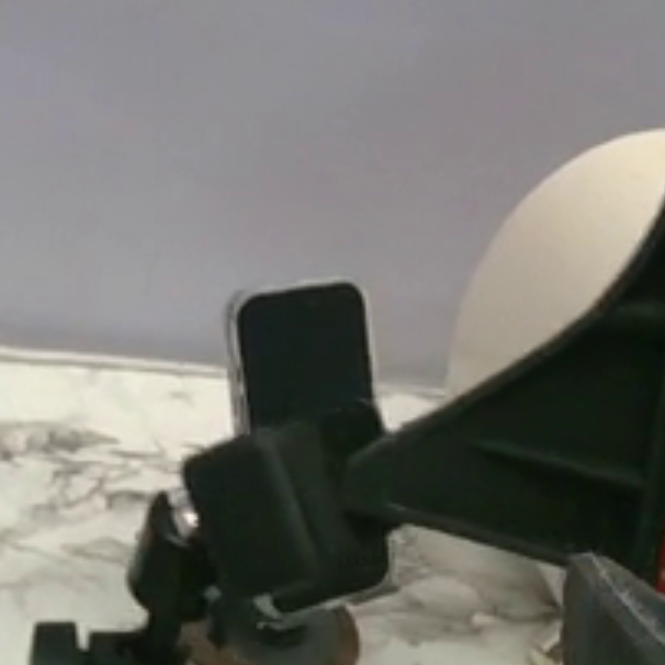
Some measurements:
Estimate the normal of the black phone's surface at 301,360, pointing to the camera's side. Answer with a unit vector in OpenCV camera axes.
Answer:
(0.58, 0.01, -0.81)
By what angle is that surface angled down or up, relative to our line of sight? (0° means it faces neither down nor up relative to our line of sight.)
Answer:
down by 2 degrees
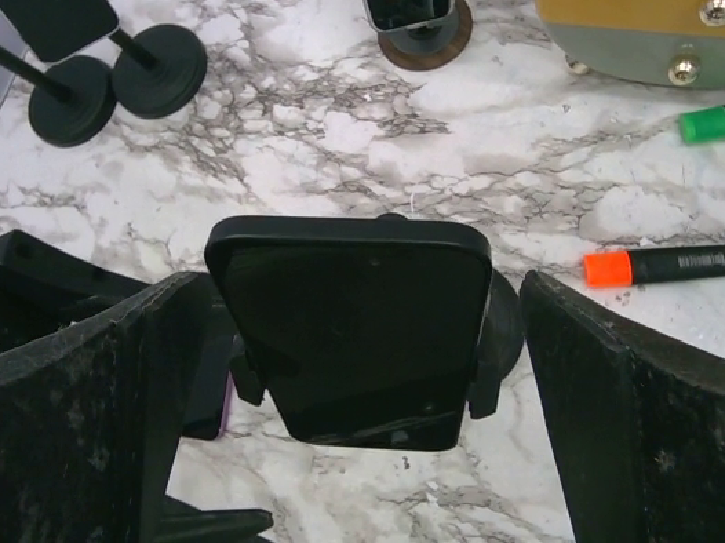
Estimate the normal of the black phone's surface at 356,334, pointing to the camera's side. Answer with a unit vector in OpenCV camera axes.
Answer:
(-0.07, 0.77, -0.63)
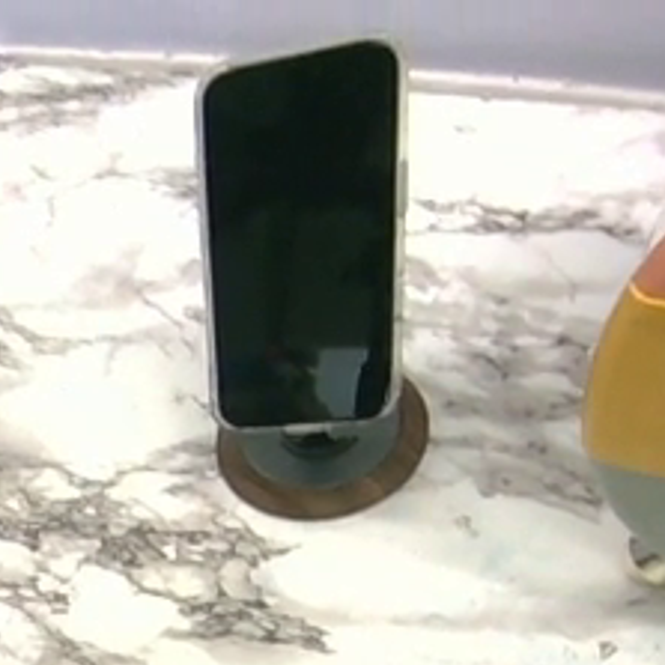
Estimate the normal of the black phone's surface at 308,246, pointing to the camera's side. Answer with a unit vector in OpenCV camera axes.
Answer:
(-0.05, 0.27, -0.96)
